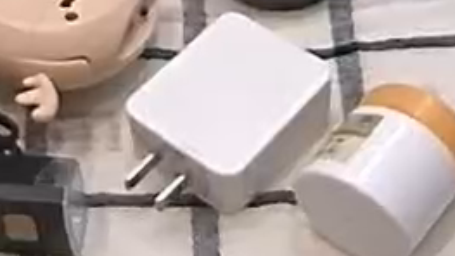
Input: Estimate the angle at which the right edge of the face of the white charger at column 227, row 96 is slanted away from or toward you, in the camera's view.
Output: 2° toward me
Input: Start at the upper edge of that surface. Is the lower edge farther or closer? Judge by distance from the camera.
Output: closer
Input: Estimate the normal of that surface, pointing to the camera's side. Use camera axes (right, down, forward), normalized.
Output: (-0.03, -0.58, -0.82)
